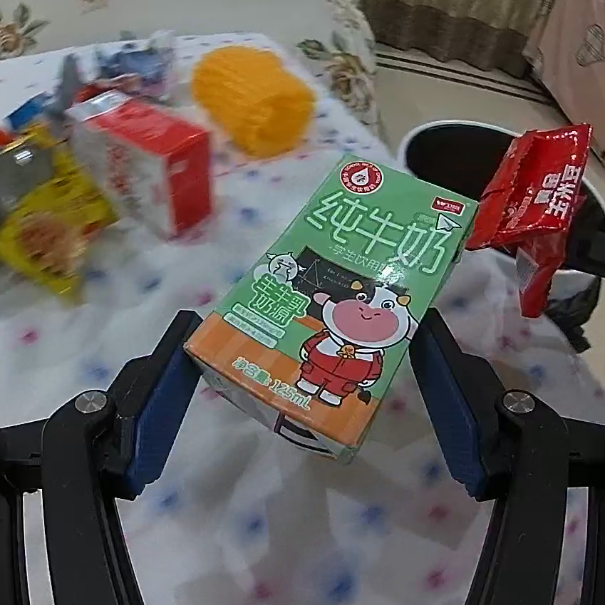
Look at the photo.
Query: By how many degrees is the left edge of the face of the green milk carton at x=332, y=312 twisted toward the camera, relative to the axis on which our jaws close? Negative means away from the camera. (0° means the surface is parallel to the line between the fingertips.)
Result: -4
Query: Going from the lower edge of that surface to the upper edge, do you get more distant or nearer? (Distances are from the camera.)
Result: More distant.
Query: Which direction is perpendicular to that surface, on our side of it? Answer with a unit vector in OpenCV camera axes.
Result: x=-0.05, y=-0.51, z=-0.86
